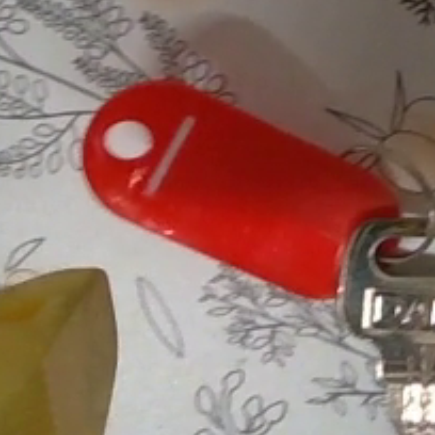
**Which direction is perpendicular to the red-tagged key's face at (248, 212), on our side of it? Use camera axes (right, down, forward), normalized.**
x=0.00, y=0.46, z=-0.89

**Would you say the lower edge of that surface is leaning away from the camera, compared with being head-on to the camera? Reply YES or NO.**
YES

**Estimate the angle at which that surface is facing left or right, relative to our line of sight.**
right by 2°

